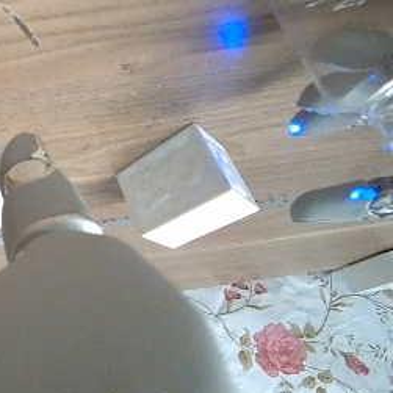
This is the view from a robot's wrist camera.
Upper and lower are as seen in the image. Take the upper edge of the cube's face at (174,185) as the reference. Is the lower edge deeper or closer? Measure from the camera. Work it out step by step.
Normal (right, down, forward): x=-0.32, y=-0.27, z=-0.91
Result: Closer
